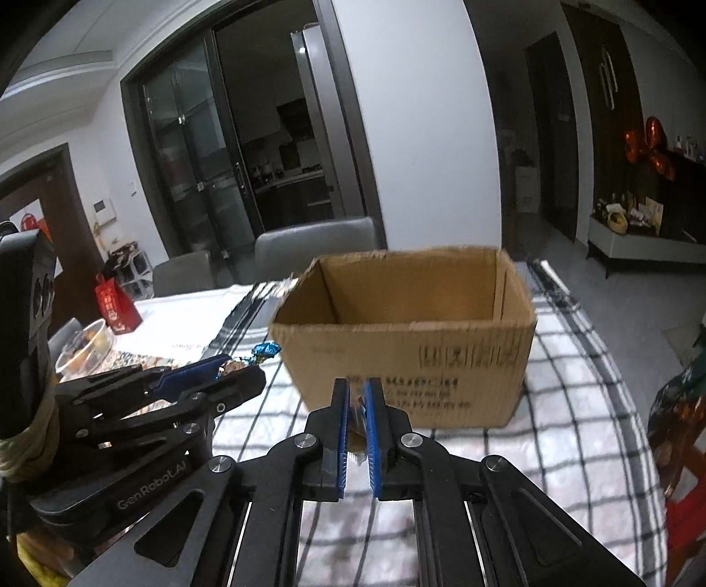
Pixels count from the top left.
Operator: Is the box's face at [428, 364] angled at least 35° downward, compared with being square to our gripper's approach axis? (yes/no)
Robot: no
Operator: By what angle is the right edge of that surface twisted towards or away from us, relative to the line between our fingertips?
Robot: towards us by 14°
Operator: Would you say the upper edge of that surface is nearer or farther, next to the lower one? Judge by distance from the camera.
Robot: nearer
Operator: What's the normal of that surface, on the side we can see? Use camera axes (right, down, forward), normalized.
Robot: (-0.25, 0.54, -0.81)
